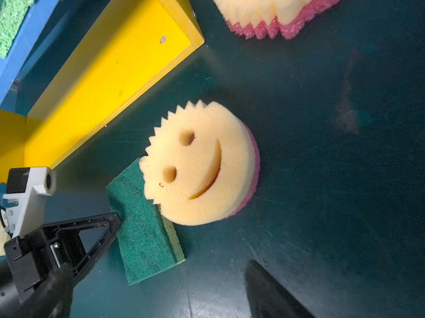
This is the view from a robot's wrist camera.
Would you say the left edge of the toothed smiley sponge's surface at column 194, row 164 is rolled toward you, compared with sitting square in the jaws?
No
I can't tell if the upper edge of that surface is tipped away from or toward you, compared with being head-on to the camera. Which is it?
Away
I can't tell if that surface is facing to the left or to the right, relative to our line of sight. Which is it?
Left
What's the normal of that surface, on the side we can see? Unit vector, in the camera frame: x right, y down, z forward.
[-0.39, -0.17, -0.90]
